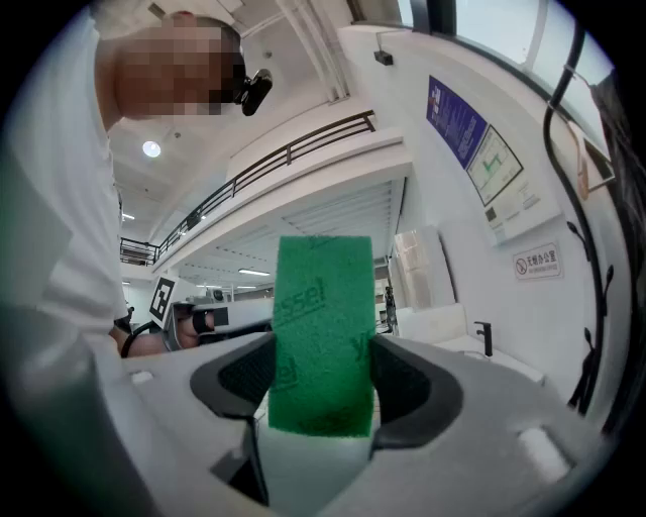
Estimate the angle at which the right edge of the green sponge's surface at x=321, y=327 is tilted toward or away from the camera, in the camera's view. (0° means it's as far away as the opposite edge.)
1° toward.
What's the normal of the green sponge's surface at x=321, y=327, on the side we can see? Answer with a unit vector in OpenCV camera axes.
x=-0.01, y=-0.31, z=-0.95
